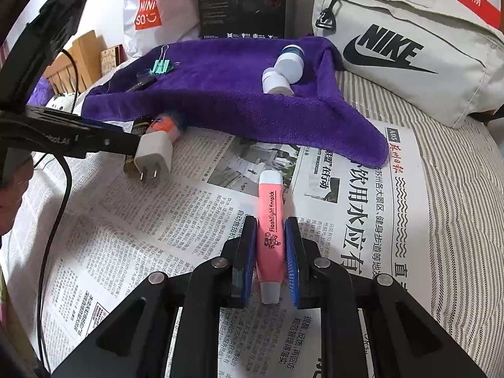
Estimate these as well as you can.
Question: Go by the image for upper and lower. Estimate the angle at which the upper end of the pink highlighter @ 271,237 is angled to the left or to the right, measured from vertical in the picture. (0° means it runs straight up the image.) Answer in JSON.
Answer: {"direction": "right", "degrees": 1}

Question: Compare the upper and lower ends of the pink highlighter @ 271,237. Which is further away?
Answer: upper

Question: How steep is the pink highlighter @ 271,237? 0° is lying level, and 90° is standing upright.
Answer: 3 degrees

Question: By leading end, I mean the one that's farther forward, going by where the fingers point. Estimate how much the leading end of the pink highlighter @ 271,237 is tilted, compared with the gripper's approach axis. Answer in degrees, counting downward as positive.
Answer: -37

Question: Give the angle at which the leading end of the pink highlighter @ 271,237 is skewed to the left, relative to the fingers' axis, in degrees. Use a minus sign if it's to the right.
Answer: -1

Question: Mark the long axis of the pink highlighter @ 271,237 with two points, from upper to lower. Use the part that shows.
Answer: 271,170 and 270,304

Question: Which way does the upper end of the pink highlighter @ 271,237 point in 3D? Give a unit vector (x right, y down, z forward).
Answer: [0.06, -0.83, 0.55]

